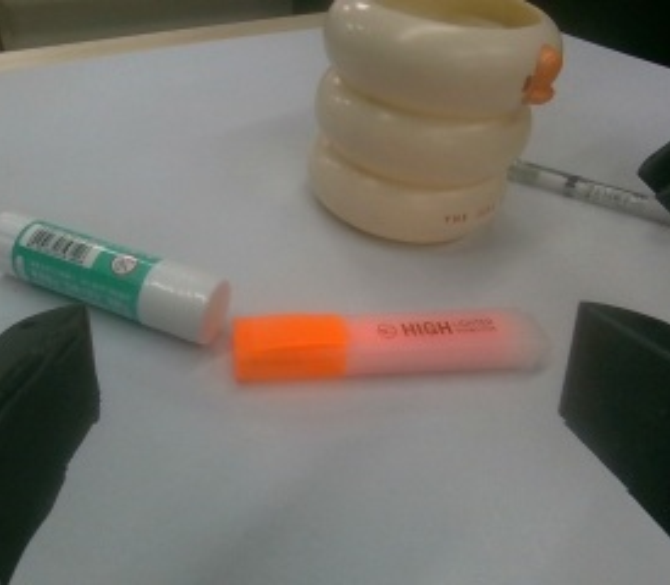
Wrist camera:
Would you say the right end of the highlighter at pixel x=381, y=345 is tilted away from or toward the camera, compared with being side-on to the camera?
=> Away from the camera
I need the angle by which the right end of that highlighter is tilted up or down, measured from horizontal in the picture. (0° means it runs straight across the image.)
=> 2° up
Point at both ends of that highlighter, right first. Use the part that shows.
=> x=546, y=340 and x=232, y=349
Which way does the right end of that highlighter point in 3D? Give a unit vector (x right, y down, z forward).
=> [0.97, -0.02, 0.25]
